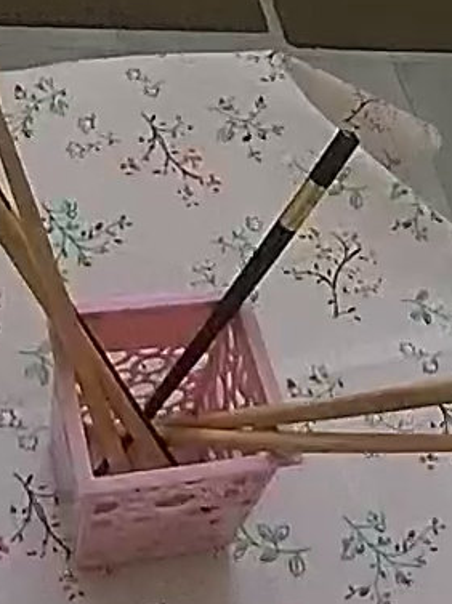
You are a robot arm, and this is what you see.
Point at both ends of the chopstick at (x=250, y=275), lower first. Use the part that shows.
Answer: (x=145, y=415) and (x=352, y=132)
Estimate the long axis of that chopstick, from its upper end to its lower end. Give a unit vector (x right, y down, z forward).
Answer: x=-0.55, y=0.77, z=0.32
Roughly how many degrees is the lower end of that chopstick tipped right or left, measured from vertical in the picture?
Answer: Left by 36 degrees
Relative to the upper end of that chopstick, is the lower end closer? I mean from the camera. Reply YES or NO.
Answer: NO
